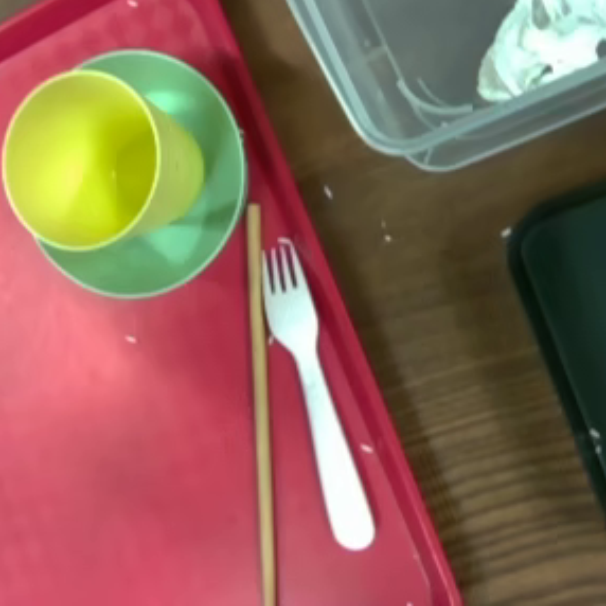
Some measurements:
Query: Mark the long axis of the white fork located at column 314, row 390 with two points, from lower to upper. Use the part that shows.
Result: column 361, row 549 and column 272, row 245
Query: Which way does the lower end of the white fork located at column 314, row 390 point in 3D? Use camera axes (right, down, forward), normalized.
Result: [0.28, 0.96, 0.09]
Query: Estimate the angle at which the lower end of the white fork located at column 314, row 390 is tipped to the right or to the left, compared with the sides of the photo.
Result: right by 16 deg
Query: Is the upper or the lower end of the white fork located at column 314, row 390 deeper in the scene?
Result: lower
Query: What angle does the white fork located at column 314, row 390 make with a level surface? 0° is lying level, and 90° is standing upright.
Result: 2 deg
